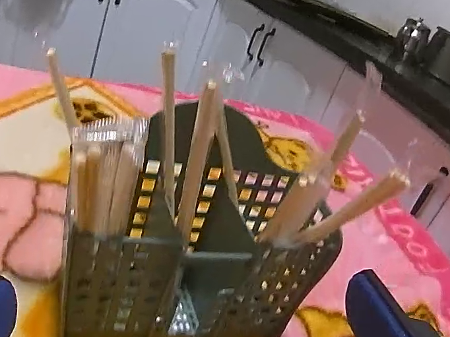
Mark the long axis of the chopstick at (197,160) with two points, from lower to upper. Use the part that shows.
(180,240) and (213,80)

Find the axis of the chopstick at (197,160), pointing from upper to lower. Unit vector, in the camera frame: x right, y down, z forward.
x=-0.20, y=0.78, z=0.59

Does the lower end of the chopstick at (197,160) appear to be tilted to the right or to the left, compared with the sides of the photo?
To the left.

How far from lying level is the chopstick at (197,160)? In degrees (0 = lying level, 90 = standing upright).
80 deg.

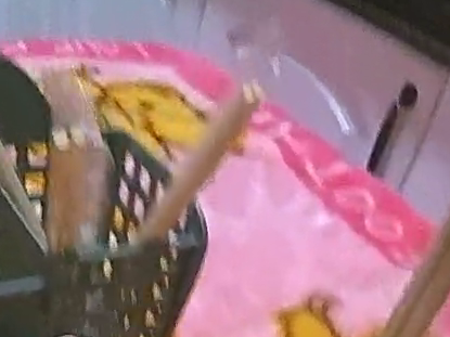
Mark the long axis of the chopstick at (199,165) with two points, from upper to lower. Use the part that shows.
(257,84) and (141,247)

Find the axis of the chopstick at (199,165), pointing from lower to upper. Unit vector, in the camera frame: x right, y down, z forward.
x=0.48, y=-0.62, z=-0.62

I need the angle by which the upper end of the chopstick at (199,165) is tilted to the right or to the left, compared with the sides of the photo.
35 deg to the right.

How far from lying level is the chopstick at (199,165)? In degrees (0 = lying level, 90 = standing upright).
70 deg.

